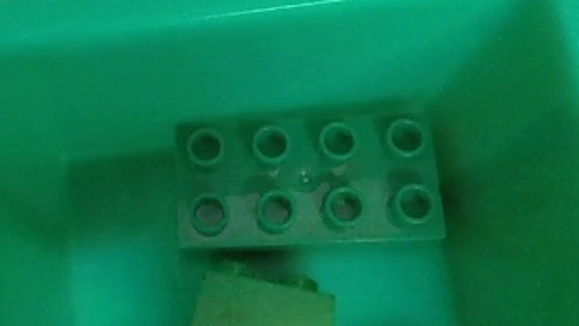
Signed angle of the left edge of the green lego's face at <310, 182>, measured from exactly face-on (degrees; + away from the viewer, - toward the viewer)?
-10
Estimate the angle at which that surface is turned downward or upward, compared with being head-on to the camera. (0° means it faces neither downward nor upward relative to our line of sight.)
11° upward
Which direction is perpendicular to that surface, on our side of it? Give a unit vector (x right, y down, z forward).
(0.14, -0.22, -0.97)
